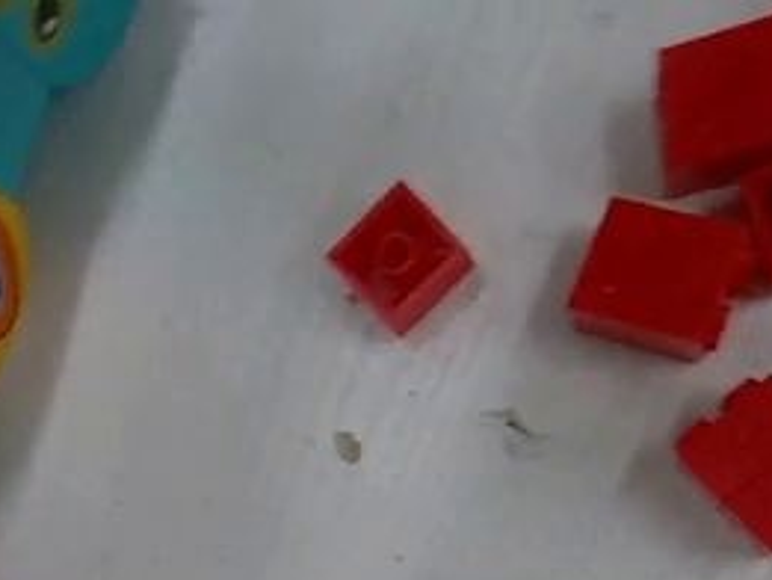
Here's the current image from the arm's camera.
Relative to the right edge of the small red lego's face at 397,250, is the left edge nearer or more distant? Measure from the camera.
more distant
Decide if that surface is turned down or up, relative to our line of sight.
up
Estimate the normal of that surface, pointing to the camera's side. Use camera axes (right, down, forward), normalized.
x=-0.36, y=-0.15, z=-0.92
